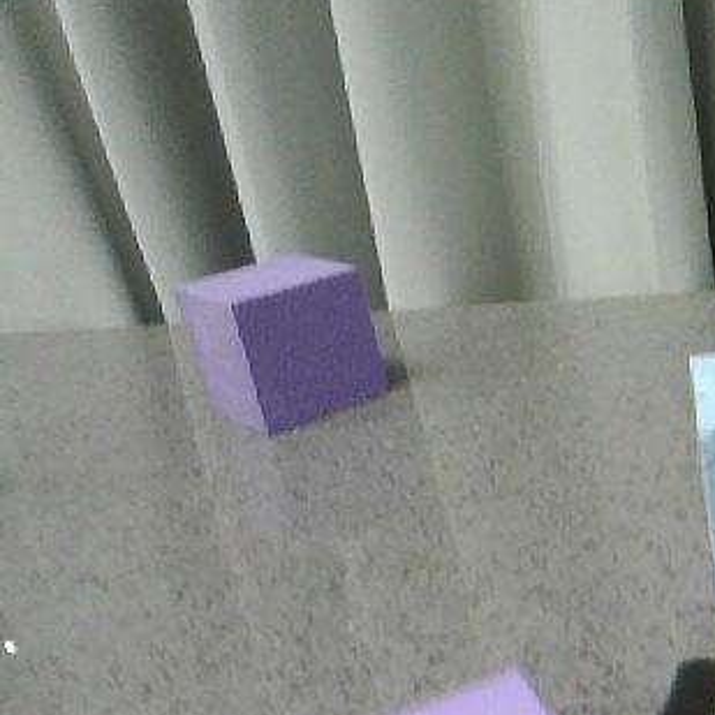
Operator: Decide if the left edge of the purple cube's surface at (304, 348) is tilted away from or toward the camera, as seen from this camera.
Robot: Toward
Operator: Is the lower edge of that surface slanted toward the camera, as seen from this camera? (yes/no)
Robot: No
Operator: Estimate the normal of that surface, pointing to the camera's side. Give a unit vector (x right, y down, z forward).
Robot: x=0.49, y=0.14, z=-0.86
